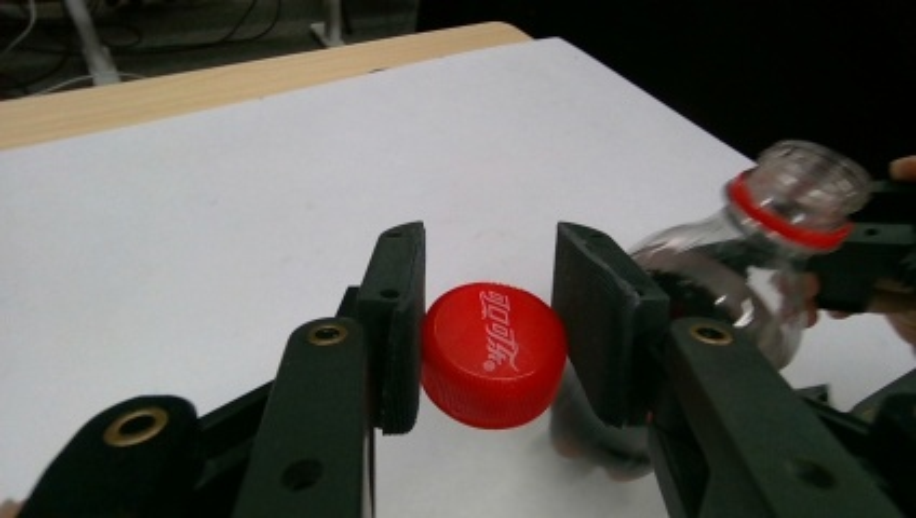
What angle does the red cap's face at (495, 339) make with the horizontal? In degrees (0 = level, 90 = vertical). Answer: 7 degrees
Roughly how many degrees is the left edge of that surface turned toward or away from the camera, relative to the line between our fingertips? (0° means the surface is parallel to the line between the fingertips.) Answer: 6 degrees toward the camera
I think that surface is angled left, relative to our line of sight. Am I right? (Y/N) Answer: N
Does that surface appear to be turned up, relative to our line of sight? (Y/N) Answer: Y
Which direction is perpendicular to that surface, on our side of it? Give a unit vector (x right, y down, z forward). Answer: (0.11, -0.72, -0.69)
